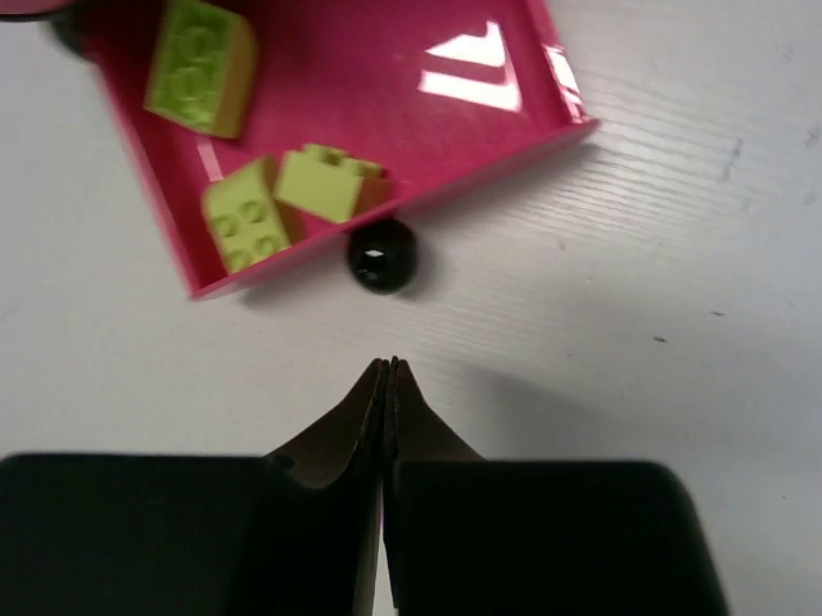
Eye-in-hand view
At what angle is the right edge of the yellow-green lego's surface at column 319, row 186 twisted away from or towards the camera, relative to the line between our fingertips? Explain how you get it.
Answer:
Normal (right, down, forward): [-0.28, 0.09, -0.96]
Line between the fingertips: [1.00, 0.01, 0.00]
Result: 16 degrees towards the camera.
